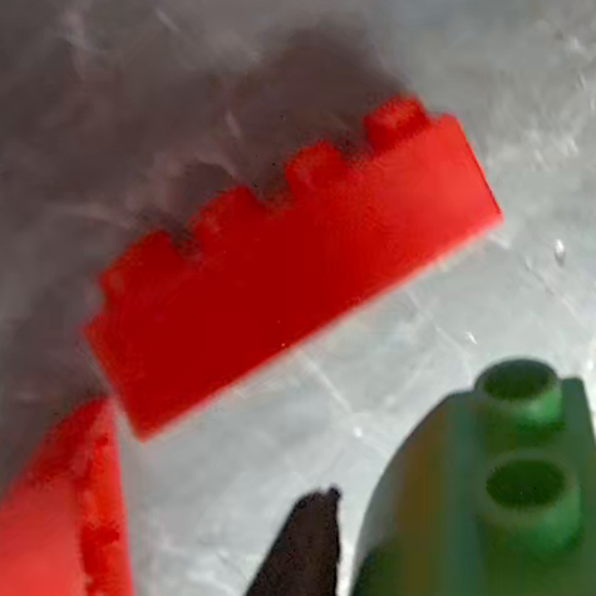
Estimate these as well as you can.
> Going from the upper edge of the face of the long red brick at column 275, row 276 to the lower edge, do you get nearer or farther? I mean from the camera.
farther
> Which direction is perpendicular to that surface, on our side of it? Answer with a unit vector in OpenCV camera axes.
[0.04, 0.23, -0.97]
